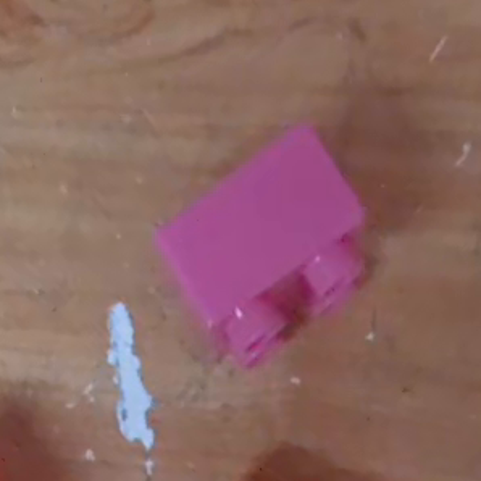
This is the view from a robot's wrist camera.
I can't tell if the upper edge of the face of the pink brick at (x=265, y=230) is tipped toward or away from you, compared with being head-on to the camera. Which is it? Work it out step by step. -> Normal (right, down, forward): x=-0.02, y=-0.29, z=-0.96
Result: away
